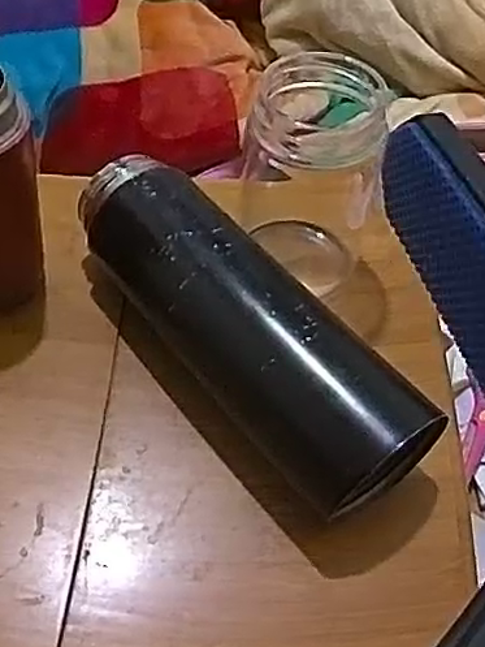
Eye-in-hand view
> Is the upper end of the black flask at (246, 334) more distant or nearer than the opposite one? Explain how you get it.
Ends: upper (101, 172); lower (393, 487)
Axis, lower to upper (right, down, forward): x=-0.60, y=-0.66, z=0.45
Result: More distant.
